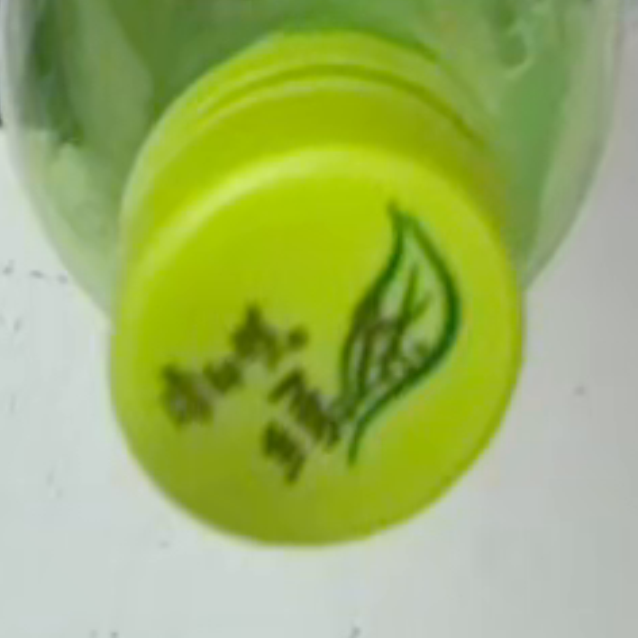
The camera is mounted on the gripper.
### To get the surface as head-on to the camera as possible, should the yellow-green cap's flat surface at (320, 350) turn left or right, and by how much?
Turn it 1° left.

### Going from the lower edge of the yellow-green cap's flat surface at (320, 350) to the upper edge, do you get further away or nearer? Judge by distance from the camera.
Nearer.

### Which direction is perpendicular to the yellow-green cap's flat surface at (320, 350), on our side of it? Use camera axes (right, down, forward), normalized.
(0.02, 0.51, -0.86)

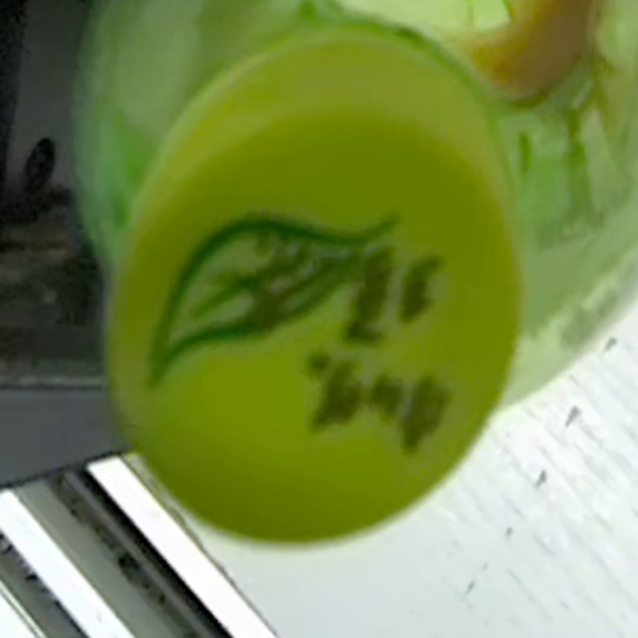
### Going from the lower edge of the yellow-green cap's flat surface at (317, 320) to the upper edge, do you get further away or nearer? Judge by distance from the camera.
Nearer.

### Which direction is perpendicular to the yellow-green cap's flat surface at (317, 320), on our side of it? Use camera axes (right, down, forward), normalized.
(-0.06, 0.41, -0.91)

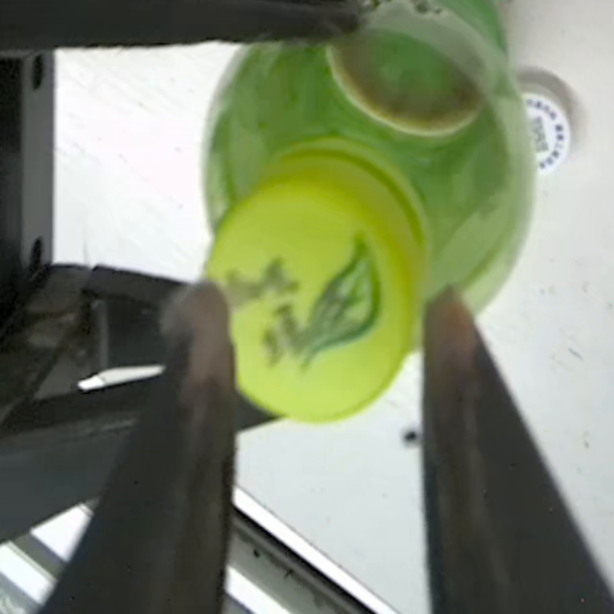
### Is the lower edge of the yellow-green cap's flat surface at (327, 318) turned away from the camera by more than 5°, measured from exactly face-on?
Yes.

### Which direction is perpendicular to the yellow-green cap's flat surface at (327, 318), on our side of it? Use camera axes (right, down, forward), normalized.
(-0.08, 0.38, -0.92)

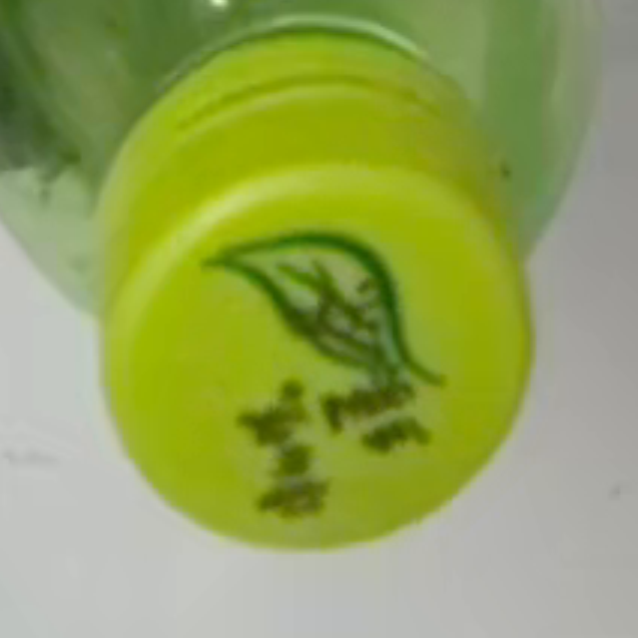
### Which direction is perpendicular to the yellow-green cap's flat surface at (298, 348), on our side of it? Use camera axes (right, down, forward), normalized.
(0.04, 0.56, -0.83)

